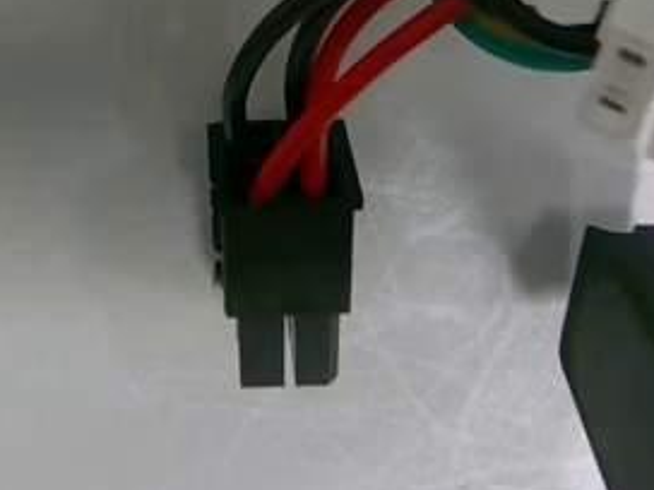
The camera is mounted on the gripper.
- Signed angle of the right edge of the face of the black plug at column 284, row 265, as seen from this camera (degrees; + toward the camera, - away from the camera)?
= -10
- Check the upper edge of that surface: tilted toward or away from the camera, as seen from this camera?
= toward
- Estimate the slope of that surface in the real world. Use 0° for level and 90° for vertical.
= 4 deg
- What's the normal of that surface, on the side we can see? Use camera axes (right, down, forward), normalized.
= [0.17, 0.63, -0.76]
